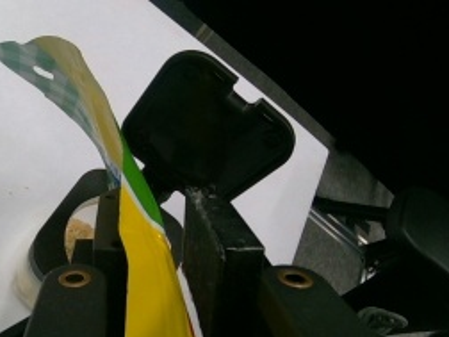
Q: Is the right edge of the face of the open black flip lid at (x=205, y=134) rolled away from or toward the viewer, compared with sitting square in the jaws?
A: Toward.
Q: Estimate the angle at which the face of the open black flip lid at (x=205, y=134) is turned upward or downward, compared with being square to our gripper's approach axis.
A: 28 degrees down.
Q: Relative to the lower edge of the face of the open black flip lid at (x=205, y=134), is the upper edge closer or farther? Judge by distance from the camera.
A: Closer.
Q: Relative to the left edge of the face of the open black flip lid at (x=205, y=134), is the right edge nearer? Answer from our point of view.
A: Yes.
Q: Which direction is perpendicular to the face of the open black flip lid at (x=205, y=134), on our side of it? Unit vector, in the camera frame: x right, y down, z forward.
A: x=-0.24, y=0.57, z=-0.79
